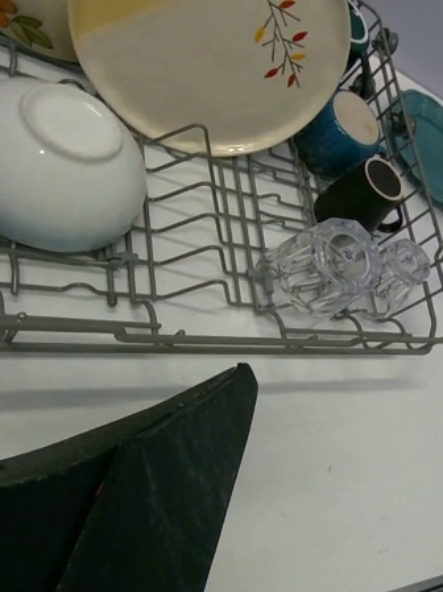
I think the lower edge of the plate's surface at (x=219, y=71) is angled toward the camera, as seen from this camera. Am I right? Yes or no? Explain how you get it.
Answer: Normal (right, down, forward): [0.22, 0.73, -0.65]
Result: No.
